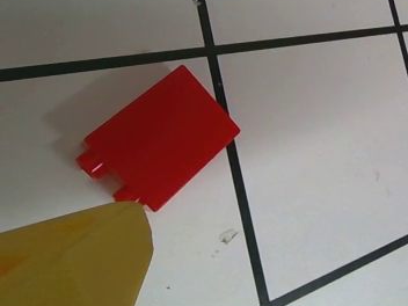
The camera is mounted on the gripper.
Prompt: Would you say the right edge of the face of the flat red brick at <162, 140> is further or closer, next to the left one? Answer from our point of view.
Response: further

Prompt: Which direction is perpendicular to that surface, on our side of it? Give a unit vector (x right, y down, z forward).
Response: [0.24, -0.08, -0.97]

